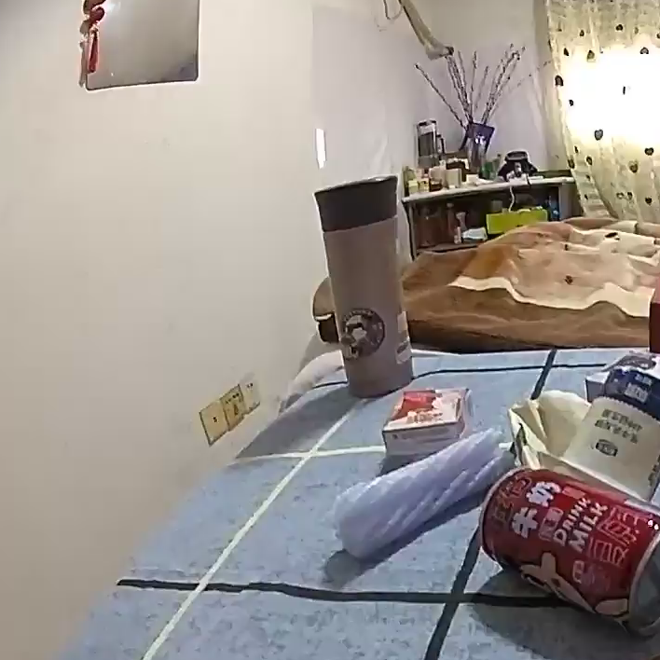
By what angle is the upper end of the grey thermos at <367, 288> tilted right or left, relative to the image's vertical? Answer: 7 deg left.
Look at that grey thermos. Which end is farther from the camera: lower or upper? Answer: Lower.
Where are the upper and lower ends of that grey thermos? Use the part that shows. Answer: <357, 180> and <382, 395>
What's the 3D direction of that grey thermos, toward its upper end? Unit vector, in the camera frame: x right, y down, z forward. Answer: [-0.20, -0.96, -0.21]
